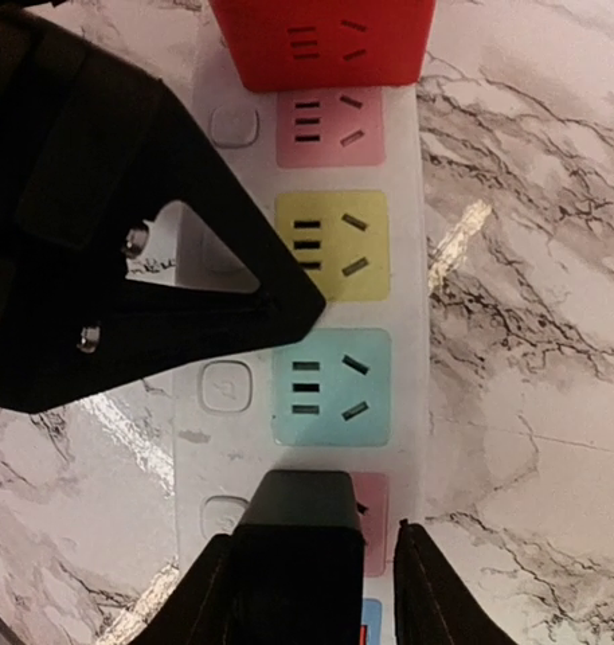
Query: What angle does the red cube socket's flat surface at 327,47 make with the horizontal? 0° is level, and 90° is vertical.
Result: 90 degrees
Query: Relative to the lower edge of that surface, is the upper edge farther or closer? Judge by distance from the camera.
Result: closer
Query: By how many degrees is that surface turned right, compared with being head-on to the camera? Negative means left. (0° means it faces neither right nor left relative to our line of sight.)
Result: 5
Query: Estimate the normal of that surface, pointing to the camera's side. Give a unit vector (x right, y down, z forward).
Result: x=0.03, y=1.00, z=-0.08
